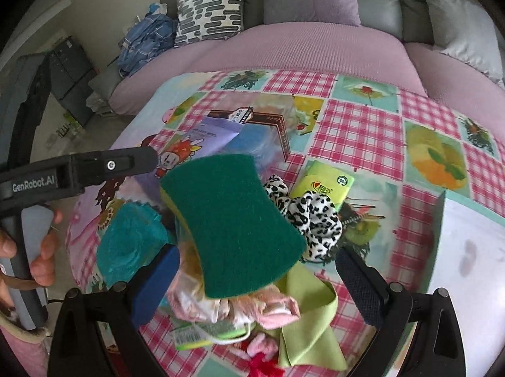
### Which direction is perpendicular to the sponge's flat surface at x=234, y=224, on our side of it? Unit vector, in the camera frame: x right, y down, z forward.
x=0.28, y=-0.52, z=-0.81

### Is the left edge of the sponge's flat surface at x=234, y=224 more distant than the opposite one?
no

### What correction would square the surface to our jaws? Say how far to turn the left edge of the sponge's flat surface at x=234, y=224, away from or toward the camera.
turn it 17° away from the camera

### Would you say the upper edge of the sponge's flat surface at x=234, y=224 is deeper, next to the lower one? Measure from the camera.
yes

